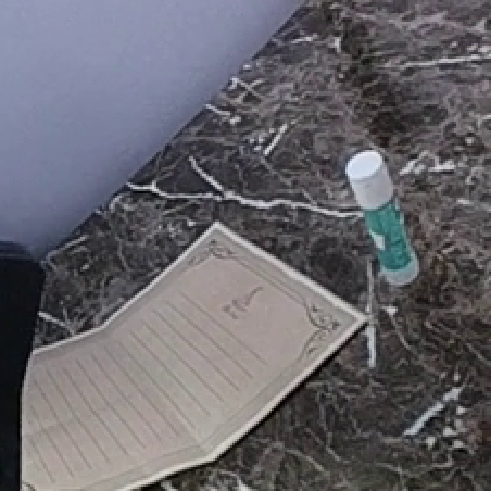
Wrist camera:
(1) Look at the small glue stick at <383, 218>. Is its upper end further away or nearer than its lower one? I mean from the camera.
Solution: Nearer
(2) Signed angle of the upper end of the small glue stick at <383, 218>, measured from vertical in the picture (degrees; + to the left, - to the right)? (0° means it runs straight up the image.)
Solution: 18
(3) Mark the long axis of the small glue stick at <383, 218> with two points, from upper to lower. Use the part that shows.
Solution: <360, 152> and <404, 284>
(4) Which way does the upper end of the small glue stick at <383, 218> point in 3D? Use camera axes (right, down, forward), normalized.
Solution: (-0.37, -0.72, -0.58)
